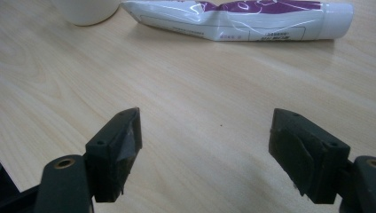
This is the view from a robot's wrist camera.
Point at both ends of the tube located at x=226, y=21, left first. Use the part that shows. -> x=122, y=17 and x=349, y=27
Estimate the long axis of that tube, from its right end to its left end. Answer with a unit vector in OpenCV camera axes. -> (-0.97, -0.13, 0.20)
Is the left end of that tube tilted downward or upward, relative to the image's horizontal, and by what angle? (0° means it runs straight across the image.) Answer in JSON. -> {"direction": "up", "degrees": 2}
